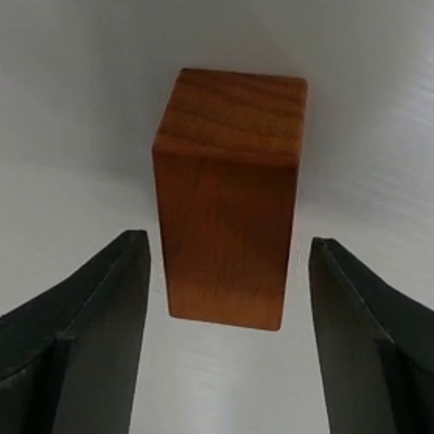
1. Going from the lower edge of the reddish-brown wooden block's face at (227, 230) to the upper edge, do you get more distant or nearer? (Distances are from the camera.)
nearer
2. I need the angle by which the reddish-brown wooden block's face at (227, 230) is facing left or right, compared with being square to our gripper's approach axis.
10° left
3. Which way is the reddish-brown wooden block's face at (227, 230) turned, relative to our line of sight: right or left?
left
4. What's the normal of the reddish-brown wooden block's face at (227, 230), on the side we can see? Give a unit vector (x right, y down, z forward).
(-0.18, 0.71, -0.69)
